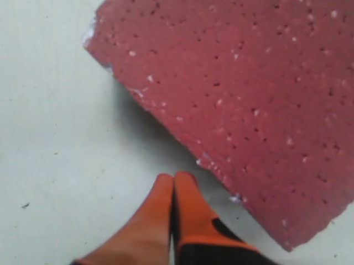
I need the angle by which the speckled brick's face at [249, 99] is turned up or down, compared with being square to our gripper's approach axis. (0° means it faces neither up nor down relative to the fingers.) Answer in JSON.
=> {"direction": "up", "degrees": 14}
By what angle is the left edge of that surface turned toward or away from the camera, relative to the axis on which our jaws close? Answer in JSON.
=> {"direction": "away", "degrees": 4}
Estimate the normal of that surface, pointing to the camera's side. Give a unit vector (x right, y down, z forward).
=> (-0.06, 0.16, -0.99)
